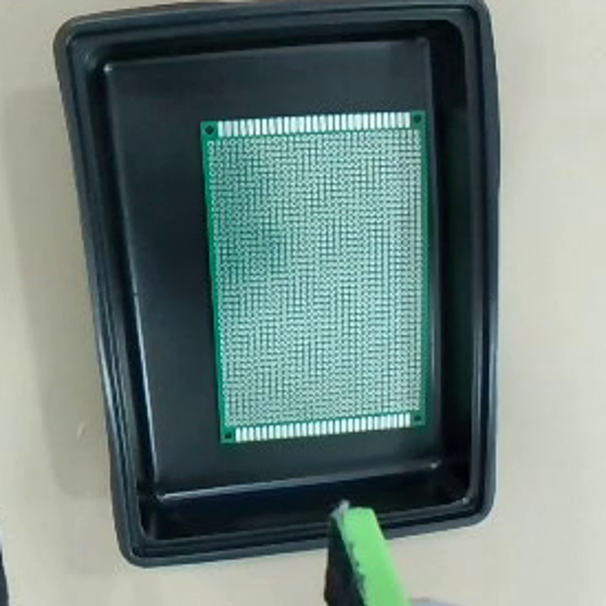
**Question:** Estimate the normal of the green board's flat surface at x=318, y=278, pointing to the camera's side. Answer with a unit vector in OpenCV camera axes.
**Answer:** [0.15, 0.26, -0.95]

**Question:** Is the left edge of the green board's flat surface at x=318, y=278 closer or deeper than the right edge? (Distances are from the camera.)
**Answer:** Closer.

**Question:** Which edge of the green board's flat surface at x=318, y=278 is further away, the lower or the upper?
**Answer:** Lower.

